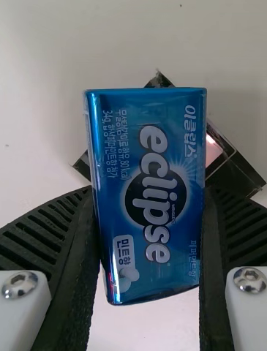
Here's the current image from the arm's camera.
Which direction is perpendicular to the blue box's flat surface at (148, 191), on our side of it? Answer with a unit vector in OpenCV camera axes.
x=0.06, y=0.23, z=-0.97
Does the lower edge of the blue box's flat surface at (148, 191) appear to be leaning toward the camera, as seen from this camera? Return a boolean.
false
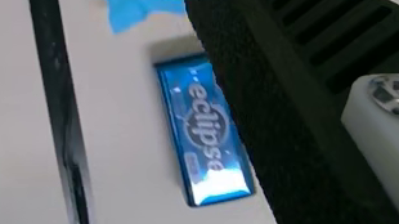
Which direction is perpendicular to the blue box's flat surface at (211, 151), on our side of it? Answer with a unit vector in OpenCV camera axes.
x=0.20, y=0.25, z=-0.95
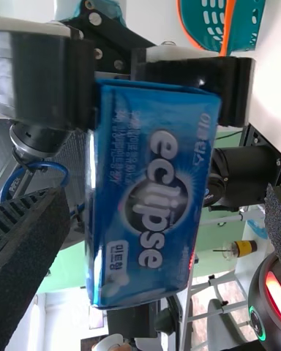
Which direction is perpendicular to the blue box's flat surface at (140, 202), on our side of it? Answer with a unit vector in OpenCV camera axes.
x=0.23, y=0.32, z=-0.92
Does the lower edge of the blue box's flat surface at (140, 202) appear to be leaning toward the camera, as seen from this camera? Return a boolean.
false
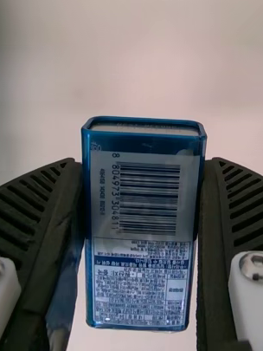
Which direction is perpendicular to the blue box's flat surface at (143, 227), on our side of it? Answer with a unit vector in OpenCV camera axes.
x=-0.10, y=0.32, z=-0.94
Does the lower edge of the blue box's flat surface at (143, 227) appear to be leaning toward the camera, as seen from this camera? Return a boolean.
false
